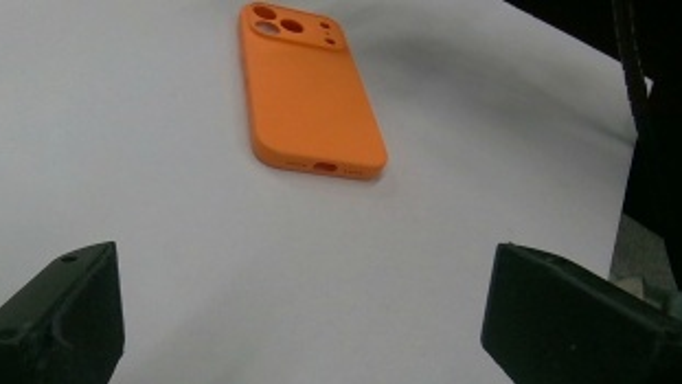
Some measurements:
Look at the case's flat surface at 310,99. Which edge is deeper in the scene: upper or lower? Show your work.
Normal (right, down, forward): x=0.38, y=-0.67, z=-0.64
Result: Upper.

